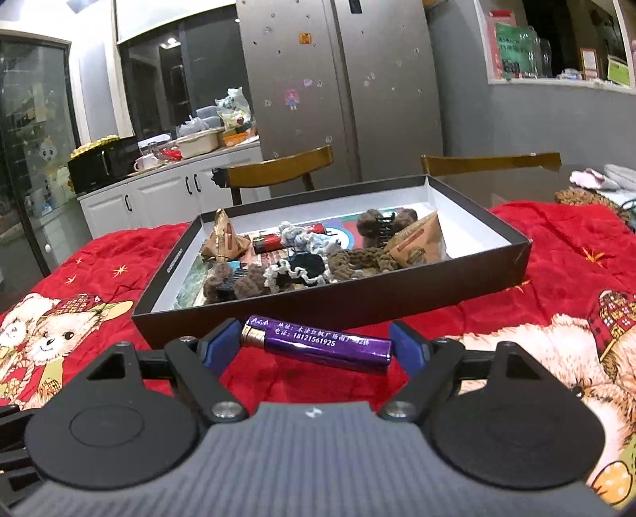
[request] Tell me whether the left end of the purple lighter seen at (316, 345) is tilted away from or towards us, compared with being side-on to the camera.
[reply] Away from us
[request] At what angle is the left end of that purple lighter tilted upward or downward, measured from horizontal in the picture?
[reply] 12 degrees upward
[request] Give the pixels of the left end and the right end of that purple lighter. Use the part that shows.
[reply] (242, 327) and (390, 360)
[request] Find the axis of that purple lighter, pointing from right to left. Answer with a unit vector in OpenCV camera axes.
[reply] [-0.95, -0.14, 0.26]
